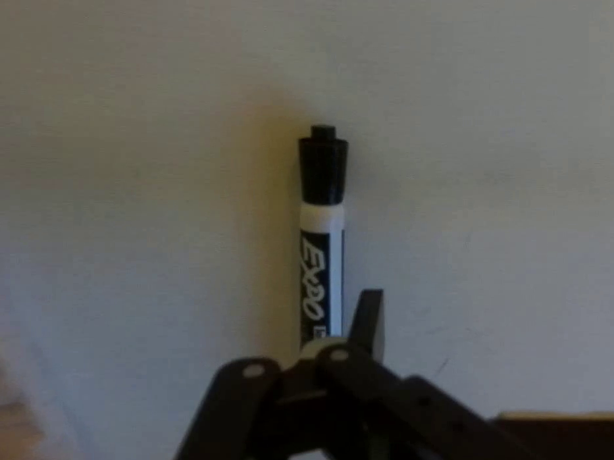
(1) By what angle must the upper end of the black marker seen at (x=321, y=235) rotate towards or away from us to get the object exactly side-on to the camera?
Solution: Turn it away from us by 19 deg
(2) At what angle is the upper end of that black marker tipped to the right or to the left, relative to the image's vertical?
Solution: 0 deg
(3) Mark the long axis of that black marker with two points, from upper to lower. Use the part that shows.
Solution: (x=321, y=125) and (x=321, y=345)
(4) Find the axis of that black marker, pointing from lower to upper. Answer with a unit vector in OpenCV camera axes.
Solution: [-0.01, -0.96, -0.30]
